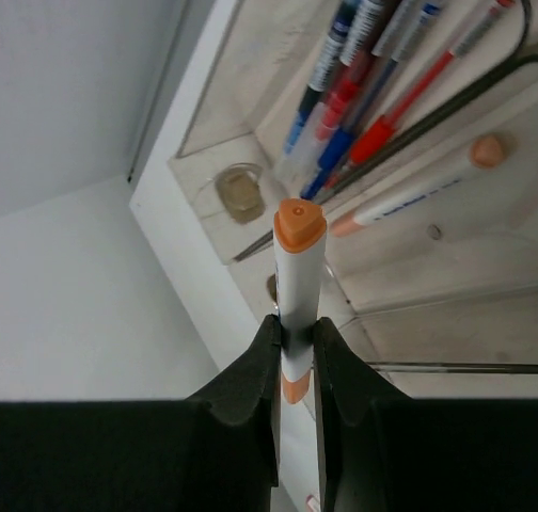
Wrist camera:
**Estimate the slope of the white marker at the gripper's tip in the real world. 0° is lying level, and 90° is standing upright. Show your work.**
Ends: upper x=302, y=199; lower x=296, y=403
Axis, lower to upper (right, down, forward): [-0.04, -0.69, -0.73]
Up: [-0.80, 0.44, -0.41]
Result: 1 degree

